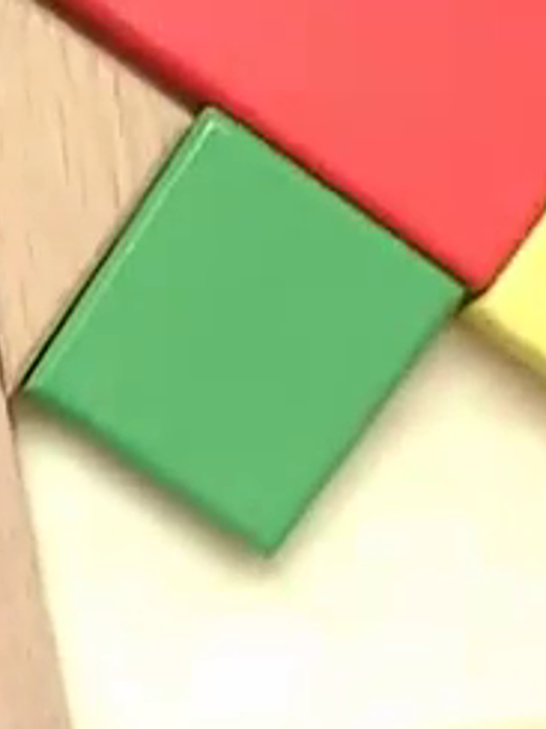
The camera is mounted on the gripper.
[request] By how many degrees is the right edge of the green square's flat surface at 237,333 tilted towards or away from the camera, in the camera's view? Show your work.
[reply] Normal (right, down, forward): x=0.15, y=0.00, z=-0.99
Result: 7 degrees away from the camera.
